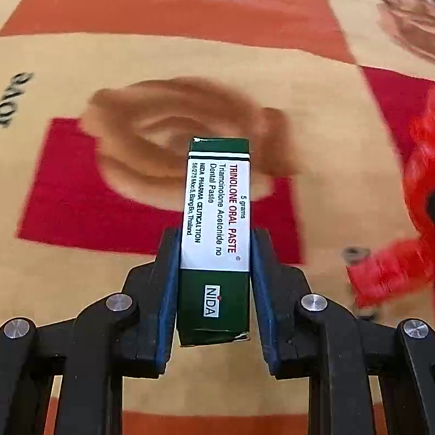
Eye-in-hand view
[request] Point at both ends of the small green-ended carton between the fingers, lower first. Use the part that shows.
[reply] (214,347) and (217,137)
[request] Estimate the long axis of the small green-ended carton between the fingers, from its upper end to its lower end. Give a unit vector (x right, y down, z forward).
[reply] (-0.01, 0.95, -0.31)
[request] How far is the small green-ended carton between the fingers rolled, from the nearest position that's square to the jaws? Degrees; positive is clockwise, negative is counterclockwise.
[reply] 1
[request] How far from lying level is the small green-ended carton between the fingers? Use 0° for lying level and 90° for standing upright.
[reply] 6 deg
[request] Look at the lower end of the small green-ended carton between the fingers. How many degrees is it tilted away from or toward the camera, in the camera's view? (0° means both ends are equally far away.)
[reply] Toward the camera by 15 deg
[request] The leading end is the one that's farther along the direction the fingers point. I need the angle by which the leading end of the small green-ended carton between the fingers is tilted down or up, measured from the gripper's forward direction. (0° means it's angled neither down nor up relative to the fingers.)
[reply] Up by 47 deg
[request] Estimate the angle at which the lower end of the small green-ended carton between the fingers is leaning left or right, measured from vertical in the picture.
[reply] Left by 1 deg
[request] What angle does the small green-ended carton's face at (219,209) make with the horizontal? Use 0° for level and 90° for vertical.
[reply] 7 deg
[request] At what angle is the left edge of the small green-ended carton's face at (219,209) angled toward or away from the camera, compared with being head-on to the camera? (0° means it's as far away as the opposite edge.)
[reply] 0 deg
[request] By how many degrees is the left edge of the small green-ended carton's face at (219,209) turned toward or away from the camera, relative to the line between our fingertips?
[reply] Away from the camera by 2 deg
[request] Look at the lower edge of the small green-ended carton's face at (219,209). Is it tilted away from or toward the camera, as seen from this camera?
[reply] Toward the camera
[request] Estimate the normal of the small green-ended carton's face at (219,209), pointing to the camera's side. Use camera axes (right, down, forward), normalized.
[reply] (-0.01, -0.36, -0.93)
